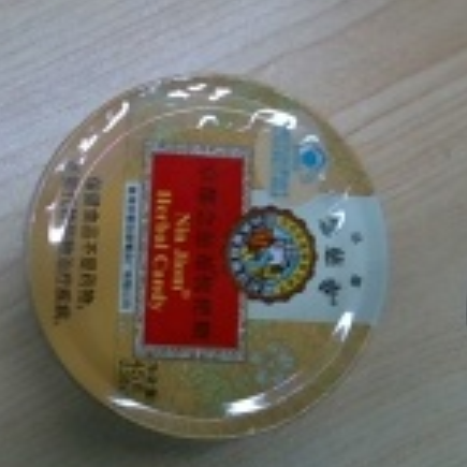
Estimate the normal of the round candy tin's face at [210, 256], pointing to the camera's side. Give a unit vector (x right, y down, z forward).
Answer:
(0.24, -0.05, -0.97)
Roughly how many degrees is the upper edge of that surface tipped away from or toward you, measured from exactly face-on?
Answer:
away by 1°
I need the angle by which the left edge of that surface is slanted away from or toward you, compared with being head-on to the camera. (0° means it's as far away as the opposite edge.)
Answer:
toward by 12°
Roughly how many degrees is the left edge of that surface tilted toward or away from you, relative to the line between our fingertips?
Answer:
toward by 5°
